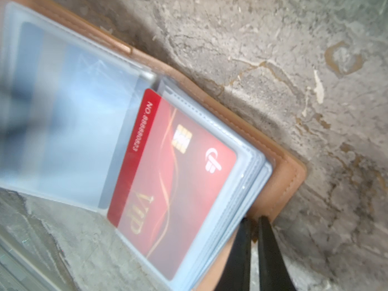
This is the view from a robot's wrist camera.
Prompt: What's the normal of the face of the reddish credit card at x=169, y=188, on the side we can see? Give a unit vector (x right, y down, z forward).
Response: [-0.59, 0.23, -0.77]

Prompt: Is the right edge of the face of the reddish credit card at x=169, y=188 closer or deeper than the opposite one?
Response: Closer

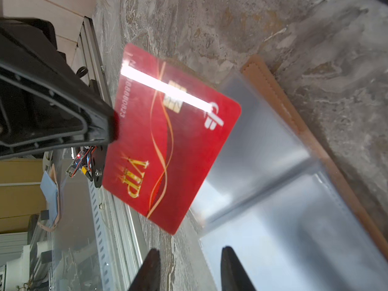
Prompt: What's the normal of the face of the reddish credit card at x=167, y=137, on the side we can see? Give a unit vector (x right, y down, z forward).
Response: [-0.26, 0.39, -0.88]

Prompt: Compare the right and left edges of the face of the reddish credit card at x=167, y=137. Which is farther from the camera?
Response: Left

